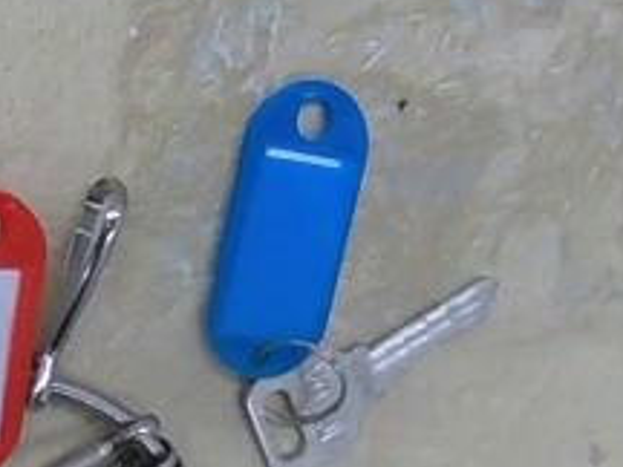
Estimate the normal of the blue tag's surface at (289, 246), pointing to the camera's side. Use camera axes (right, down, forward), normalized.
x=0.43, y=0.11, z=-0.90
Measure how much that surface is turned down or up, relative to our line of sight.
Down by 7°.
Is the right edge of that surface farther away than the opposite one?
Yes.
